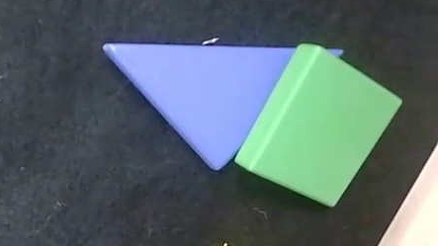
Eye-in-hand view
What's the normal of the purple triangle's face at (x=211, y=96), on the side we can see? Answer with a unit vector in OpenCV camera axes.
(0.18, 0.05, -0.98)
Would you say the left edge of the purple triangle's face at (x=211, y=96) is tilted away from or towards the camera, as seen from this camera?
towards
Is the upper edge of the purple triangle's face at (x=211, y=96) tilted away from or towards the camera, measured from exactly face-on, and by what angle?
0°
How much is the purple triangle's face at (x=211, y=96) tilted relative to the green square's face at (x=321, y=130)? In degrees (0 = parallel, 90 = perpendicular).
9°
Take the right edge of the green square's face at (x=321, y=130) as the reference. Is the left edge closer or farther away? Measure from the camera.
closer
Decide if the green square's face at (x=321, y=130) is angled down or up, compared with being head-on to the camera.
down
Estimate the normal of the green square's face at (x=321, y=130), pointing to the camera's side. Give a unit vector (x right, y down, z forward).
(0.31, 0.14, -0.94)
